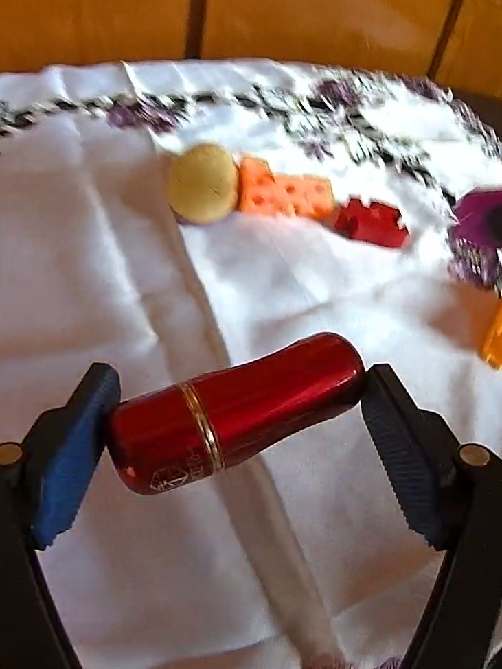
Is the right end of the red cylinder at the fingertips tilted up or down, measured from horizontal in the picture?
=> Up.
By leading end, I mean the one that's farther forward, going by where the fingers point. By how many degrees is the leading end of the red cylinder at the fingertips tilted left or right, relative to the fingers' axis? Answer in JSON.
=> {"direction": "right", "degrees": 64}
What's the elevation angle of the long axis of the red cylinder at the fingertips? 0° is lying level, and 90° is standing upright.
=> 2°.
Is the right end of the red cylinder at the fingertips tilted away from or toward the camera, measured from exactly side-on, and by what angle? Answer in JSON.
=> {"direction": "away", "degrees": 17}
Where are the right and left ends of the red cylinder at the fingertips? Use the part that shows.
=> x=359, y=357 and x=112, y=459
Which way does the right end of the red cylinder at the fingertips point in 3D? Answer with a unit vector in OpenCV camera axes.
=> [0.88, -0.33, 0.35]
